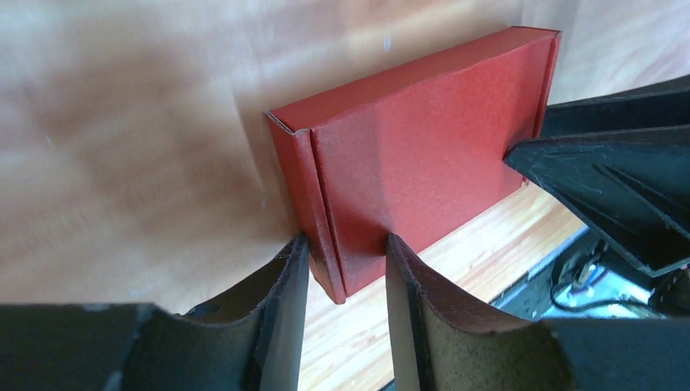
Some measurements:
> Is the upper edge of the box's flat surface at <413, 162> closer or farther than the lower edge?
Closer.
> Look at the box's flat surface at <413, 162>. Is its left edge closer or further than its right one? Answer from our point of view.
Closer.
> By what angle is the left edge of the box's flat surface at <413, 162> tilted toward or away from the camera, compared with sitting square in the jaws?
Toward by 32°.
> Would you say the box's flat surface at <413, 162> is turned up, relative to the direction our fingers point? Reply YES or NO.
YES
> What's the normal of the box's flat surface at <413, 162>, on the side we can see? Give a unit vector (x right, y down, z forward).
(0.52, 0.42, -0.74)
